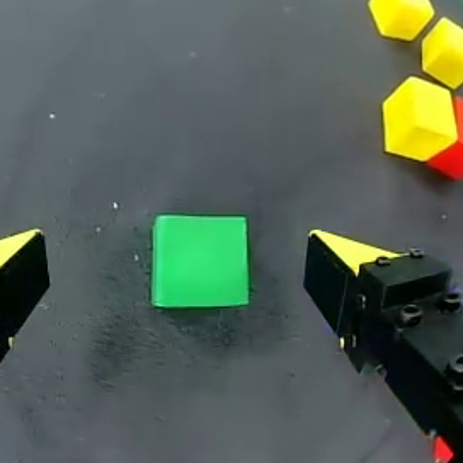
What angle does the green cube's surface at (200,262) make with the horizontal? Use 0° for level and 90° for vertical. 1°.
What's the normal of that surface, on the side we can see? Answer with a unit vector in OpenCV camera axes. x=0.20, y=-0.16, z=-0.97
